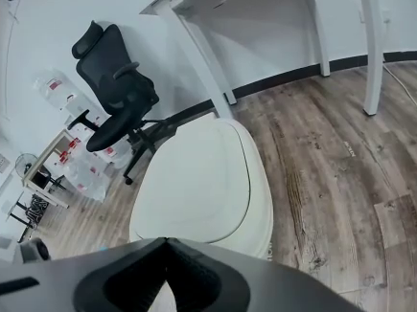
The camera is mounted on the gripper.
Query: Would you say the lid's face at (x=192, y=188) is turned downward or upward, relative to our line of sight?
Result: Up
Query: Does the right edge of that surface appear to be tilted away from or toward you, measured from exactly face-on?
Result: Toward
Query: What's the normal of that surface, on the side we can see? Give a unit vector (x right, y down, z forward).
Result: [-0.39, -0.67, -0.64]
